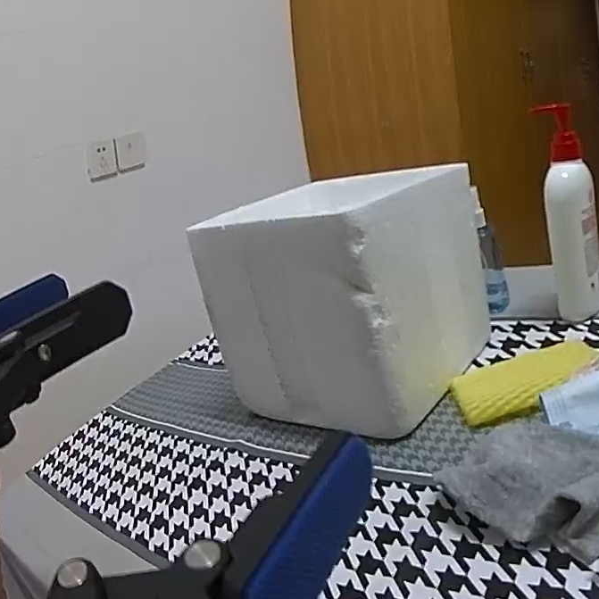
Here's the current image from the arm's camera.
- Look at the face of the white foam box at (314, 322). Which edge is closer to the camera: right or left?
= right
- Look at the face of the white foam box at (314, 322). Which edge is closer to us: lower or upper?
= upper
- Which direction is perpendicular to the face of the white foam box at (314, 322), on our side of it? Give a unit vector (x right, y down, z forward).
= [-0.63, 0.38, -0.68]
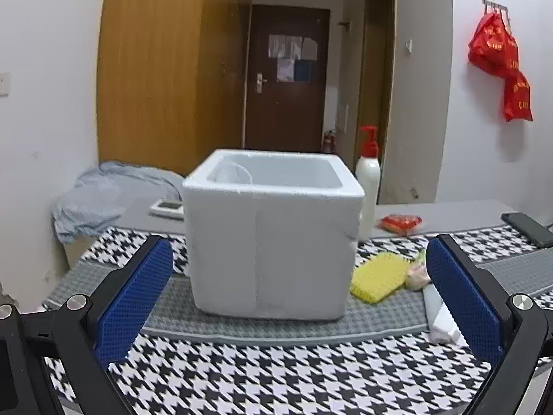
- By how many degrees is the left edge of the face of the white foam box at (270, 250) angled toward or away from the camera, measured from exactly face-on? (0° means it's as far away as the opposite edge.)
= away by 2 degrees
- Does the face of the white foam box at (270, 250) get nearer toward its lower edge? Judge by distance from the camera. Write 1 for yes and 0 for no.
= 0
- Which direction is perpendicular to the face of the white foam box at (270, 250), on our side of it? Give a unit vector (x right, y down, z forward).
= [-0.01, 0.39, -0.92]
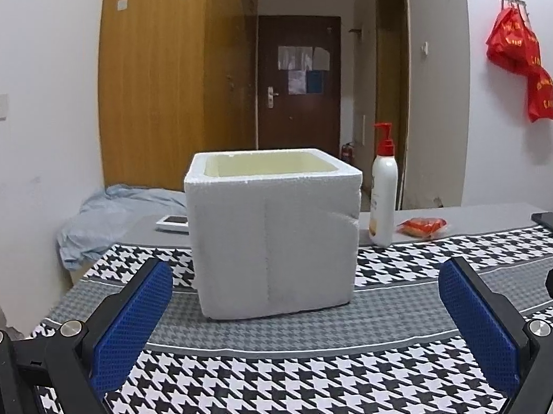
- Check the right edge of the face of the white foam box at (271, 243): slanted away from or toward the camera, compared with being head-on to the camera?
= away
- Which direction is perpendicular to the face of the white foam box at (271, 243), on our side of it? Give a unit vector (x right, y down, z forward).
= [0.22, 0.31, -0.93]
